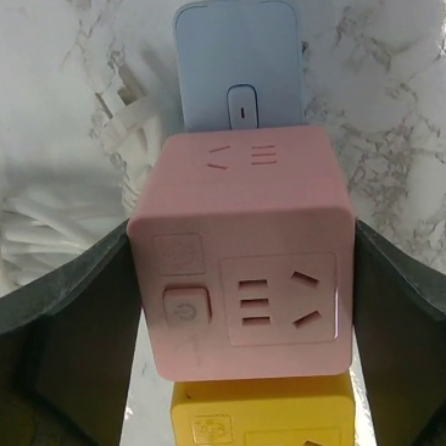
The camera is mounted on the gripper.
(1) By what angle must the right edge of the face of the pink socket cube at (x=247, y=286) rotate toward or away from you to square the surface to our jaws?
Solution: turn it 2° away from me
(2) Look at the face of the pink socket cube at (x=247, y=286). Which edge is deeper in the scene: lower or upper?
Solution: lower
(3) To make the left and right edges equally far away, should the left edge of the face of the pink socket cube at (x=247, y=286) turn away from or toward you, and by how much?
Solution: turn it 3° toward me
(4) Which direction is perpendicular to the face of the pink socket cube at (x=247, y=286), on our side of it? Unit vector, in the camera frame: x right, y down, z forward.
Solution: (-0.09, 0.49, -0.87)
